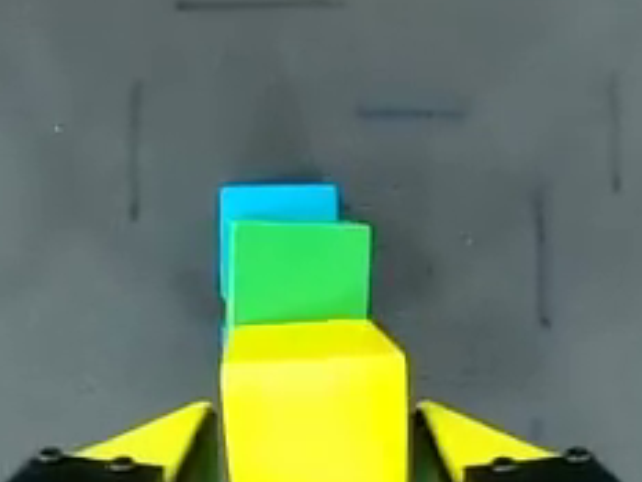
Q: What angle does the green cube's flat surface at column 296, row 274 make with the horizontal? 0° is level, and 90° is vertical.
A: 6 degrees.
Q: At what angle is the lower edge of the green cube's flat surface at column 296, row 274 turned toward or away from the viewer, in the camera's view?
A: Away from the viewer by 10 degrees.
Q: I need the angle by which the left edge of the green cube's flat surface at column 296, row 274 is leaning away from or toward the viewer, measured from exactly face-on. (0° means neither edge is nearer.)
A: Toward the viewer by 5 degrees.
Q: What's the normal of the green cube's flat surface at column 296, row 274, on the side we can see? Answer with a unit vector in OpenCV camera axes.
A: [0.14, 0.11, -0.98]
